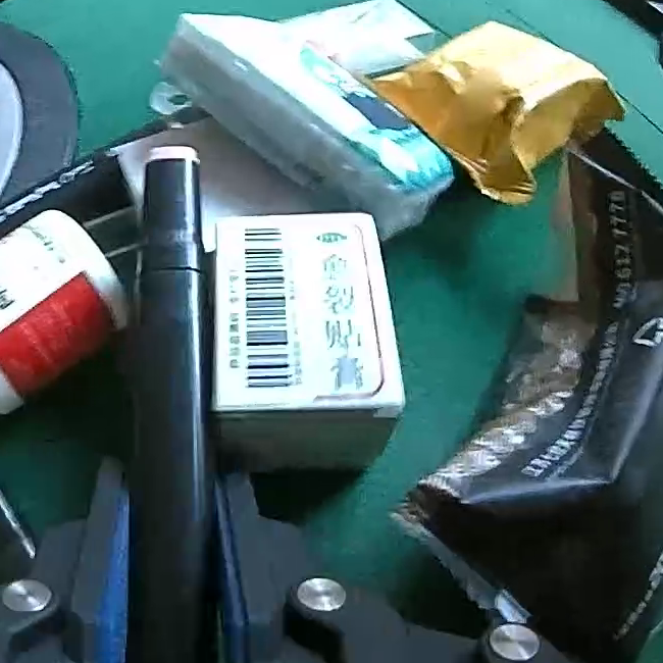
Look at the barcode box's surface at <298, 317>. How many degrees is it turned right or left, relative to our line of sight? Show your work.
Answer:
Normal (right, down, forward): (0.08, -0.49, -0.87)
Result: Right by 2 degrees.
